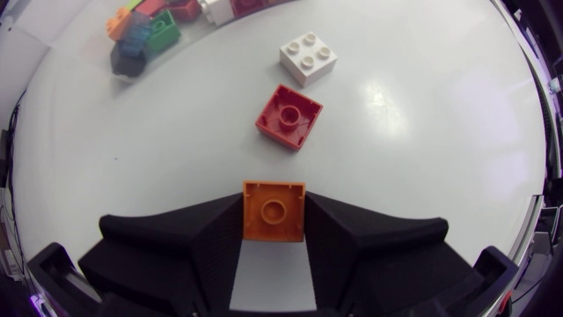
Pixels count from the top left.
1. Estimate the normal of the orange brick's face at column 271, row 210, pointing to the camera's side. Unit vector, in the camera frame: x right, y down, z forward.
x=0.01, y=-0.07, z=-1.00
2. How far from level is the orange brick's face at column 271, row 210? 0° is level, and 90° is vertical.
2 degrees
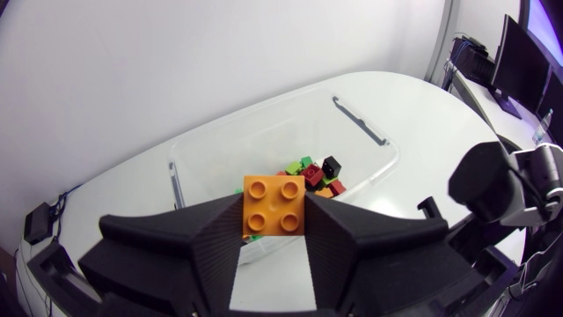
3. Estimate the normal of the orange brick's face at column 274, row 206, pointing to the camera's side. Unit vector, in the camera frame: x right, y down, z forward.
x=0.04, y=-0.20, z=-0.98
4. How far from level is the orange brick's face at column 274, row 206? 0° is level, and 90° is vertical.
26 degrees
